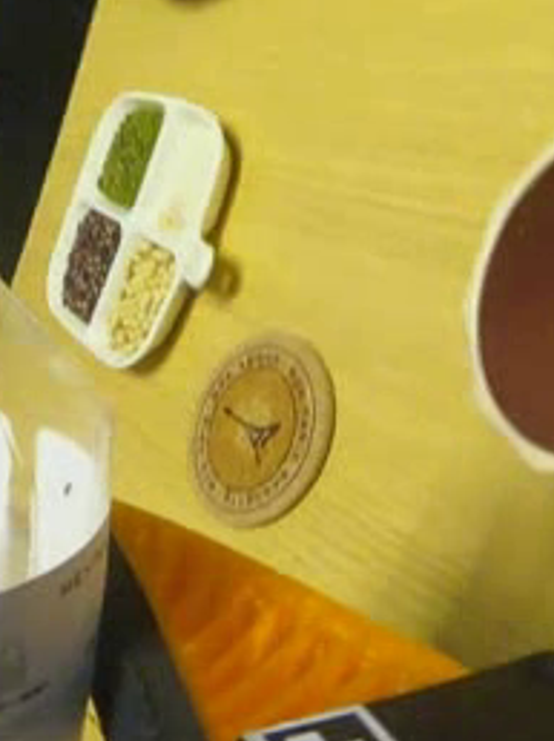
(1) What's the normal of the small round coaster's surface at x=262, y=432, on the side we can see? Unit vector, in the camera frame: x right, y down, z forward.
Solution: [-0.75, -0.18, -0.64]
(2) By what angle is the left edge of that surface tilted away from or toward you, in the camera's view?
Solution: 50 degrees away from me
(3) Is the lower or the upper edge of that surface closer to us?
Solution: the lower edge
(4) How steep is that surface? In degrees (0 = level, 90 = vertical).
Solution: 1 degree
